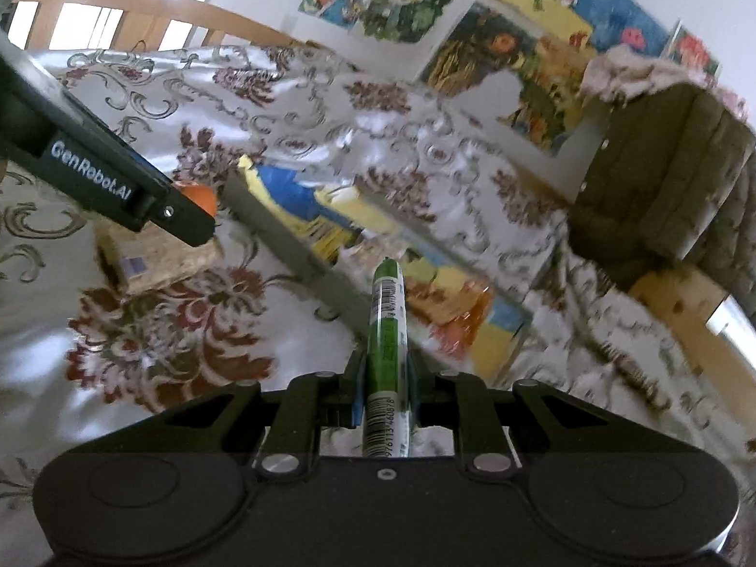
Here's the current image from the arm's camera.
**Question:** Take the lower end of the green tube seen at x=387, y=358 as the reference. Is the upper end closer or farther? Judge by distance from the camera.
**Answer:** Farther

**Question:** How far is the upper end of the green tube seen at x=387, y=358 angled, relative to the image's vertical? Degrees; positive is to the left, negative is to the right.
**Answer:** 0

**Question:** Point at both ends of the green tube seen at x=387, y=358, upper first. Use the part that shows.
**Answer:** x=387, y=258 and x=386, y=457

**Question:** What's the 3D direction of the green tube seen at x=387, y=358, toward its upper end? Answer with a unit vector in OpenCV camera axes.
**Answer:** [0.02, -0.61, 0.79]

